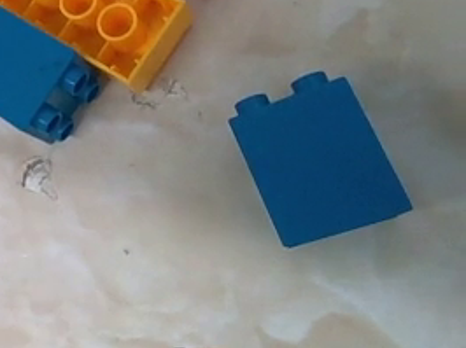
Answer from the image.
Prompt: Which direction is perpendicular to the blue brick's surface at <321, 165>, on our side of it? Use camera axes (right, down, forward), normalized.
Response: (-0.06, -0.11, -0.99)

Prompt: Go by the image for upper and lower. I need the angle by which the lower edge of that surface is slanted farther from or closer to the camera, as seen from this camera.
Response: Closer by 7°

